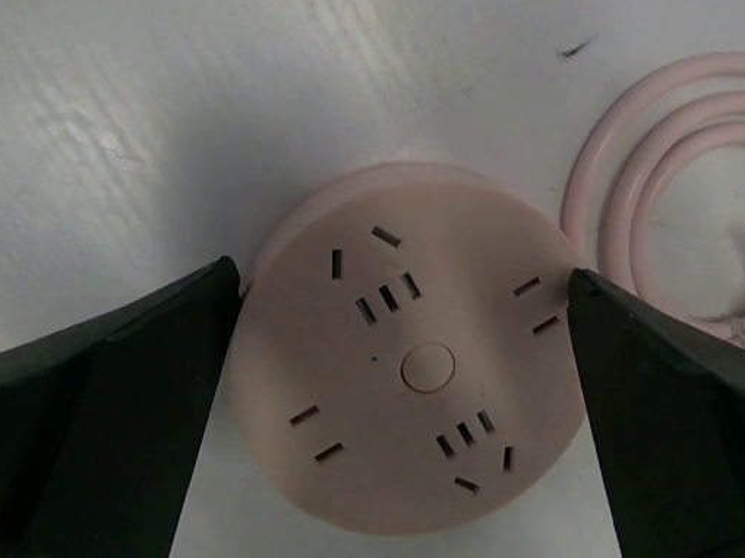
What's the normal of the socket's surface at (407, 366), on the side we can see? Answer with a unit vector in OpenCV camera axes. [0.10, 0.28, -0.95]
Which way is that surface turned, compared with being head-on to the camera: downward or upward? down
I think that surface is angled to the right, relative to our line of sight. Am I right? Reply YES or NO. YES
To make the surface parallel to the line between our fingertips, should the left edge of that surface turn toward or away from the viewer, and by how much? turn it 11° away from the viewer
